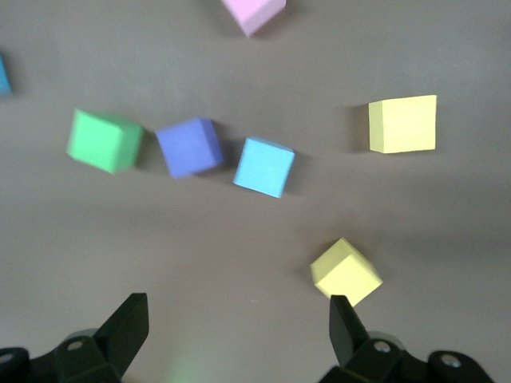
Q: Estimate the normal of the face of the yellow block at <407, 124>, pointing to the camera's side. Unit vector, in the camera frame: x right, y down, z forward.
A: x=-0.09, y=0.24, z=-0.97
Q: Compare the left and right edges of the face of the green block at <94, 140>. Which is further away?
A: the left edge
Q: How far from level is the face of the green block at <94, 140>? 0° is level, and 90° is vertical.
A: 1°
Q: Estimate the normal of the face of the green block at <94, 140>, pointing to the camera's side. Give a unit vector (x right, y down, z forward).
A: x=-0.10, y=0.22, z=-0.97
